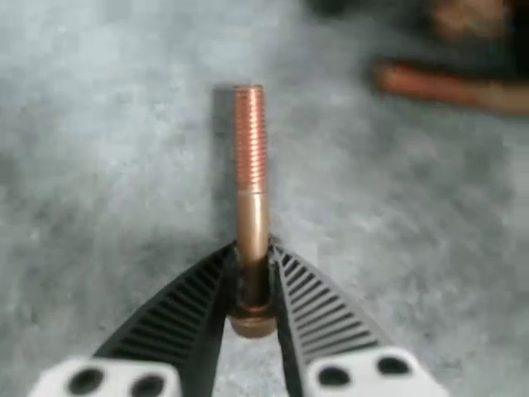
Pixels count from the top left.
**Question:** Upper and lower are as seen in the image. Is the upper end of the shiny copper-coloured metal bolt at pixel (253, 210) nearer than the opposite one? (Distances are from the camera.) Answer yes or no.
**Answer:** Yes

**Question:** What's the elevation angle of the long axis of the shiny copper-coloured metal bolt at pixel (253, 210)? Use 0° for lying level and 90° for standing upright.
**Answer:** 9°

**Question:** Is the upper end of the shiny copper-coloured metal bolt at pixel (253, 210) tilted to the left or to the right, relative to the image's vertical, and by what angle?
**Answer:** 1° to the left

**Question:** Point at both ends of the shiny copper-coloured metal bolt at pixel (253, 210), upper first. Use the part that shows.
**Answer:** (250, 85) and (255, 337)

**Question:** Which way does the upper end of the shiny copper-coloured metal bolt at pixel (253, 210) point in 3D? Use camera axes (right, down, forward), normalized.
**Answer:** (-0.01, -0.98, -0.18)

